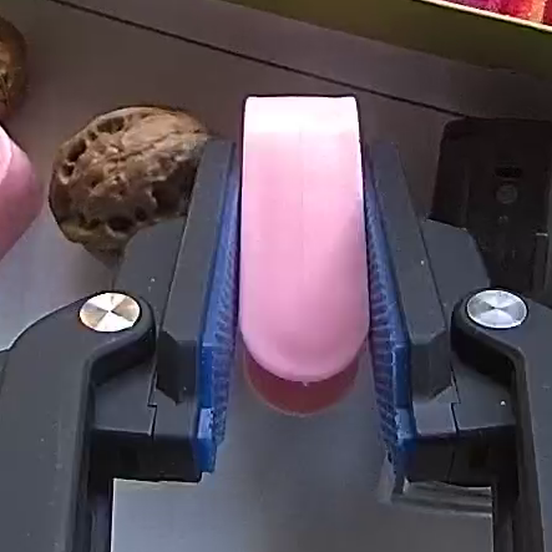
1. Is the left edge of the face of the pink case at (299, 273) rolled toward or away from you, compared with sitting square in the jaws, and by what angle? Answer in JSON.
{"direction": "away", "degrees": 7}
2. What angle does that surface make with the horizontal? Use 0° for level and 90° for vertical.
3°
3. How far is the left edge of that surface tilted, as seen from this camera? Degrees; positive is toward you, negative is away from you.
-6
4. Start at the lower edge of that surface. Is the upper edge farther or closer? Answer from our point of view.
farther
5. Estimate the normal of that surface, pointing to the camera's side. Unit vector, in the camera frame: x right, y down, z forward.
(-0.13, -0.20, -0.97)
